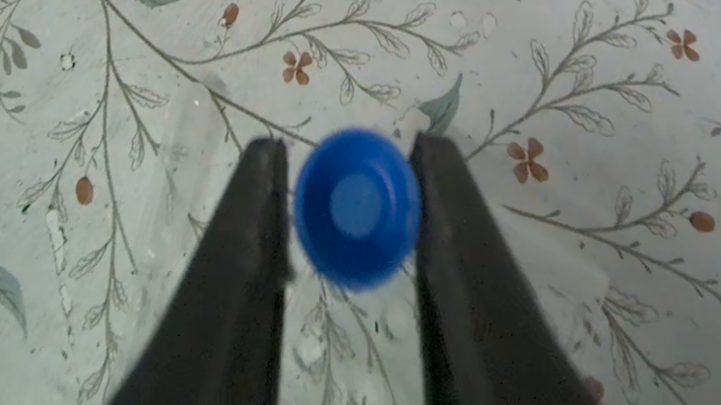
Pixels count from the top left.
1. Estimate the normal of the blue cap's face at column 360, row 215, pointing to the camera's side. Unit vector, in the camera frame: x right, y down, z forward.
x=-0.06, y=0.17, z=-0.98
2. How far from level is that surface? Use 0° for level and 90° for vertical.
19°
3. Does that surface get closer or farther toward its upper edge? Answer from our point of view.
Closer
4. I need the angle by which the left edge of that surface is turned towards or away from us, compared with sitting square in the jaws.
Away from us by 5°
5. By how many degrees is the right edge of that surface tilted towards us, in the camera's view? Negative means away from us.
4
